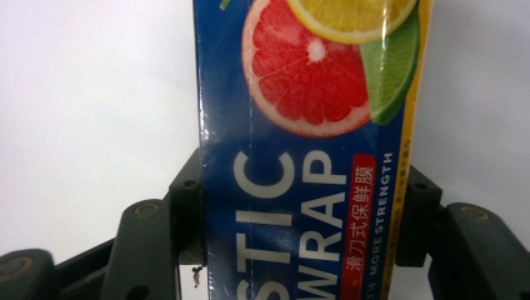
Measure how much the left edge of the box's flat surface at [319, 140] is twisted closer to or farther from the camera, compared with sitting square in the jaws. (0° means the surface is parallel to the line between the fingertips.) Farther by 8 degrees.
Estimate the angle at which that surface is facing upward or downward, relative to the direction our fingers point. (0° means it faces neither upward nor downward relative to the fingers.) Up by 4 degrees.
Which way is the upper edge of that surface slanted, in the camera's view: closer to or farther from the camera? Closer.
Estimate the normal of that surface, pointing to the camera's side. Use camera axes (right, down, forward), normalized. [-0.14, 0.24, -0.96]
